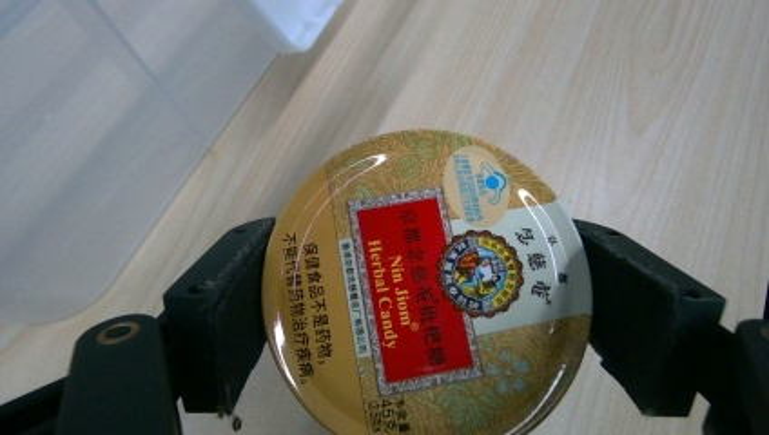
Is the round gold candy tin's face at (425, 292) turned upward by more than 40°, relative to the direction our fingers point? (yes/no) no
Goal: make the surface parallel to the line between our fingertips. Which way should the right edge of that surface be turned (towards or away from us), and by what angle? turn it 1° away from us
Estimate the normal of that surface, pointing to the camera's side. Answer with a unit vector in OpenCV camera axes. [-0.01, -0.18, -0.98]
